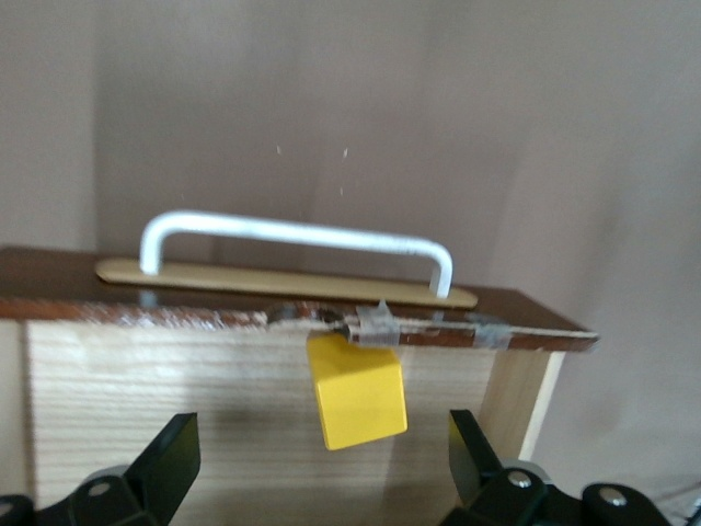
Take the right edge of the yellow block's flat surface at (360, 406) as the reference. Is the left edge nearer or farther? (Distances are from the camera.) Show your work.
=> Normal (right, down, forward): [0.20, 0.31, -0.93]
Result: Nearer
